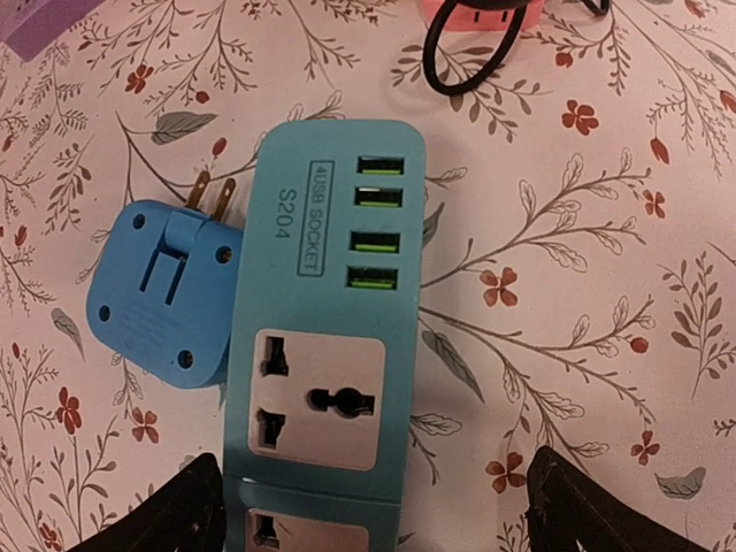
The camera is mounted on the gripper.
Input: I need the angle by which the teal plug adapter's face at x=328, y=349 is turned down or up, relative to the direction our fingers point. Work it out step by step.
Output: Normal (right, down, forward): x=-0.09, y=-0.18, z=-0.98
Fingers: x=0.00, y=-0.42, z=0.91
Result: Up by 36 degrees
